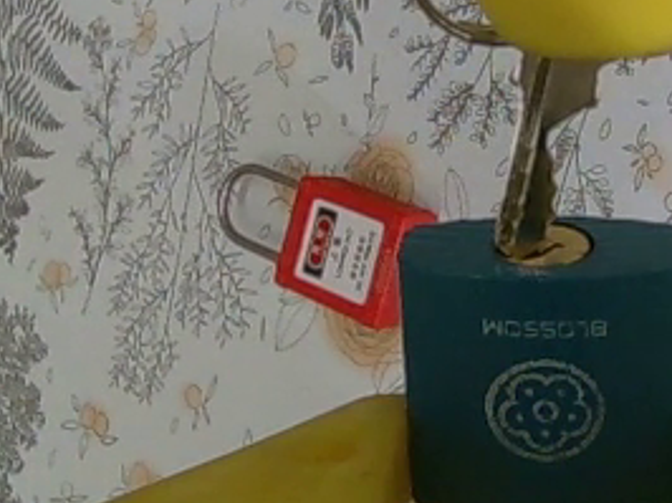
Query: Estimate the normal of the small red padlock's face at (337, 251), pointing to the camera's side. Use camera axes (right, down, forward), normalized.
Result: (-0.61, 0.01, -0.79)
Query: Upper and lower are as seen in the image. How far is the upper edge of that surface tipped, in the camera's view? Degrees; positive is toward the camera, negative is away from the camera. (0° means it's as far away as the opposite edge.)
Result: 1
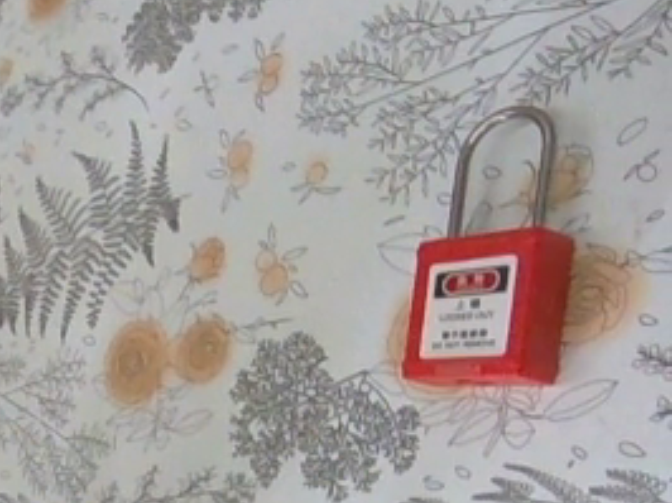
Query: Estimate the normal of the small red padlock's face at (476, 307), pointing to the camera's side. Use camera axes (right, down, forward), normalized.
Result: (-0.59, -0.23, -0.77)
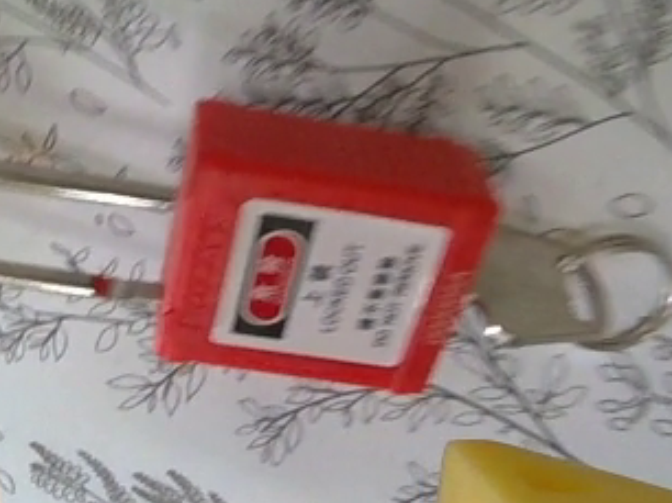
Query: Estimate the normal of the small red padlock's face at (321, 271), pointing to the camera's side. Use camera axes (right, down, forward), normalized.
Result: (0.12, 0.51, -0.85)
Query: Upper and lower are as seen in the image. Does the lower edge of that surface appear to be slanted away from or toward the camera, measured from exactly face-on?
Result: Away
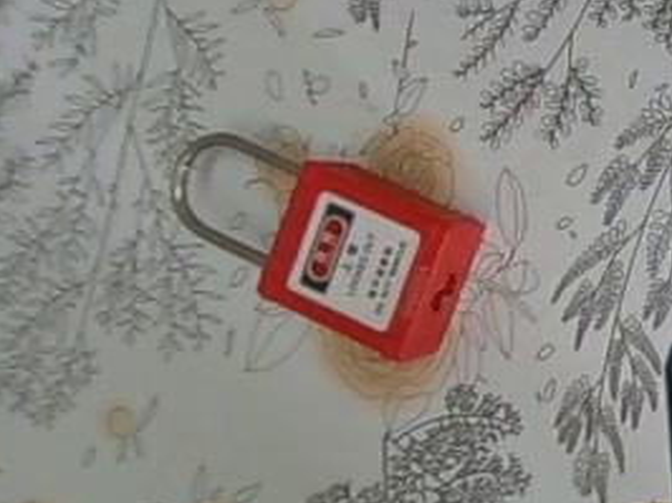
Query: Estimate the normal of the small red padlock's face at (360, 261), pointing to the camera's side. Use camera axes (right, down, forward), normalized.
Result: (-0.56, 0.03, -0.83)
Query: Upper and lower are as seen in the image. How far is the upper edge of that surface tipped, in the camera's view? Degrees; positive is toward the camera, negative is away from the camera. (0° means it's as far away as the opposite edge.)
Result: 3
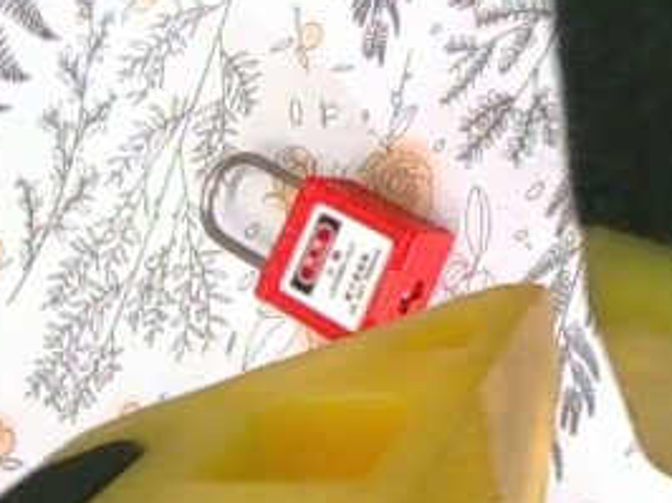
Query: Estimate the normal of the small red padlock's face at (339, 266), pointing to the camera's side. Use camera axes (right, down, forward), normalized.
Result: (-0.61, -0.03, -0.79)
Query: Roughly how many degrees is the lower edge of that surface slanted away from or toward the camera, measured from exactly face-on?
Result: Toward by 1°
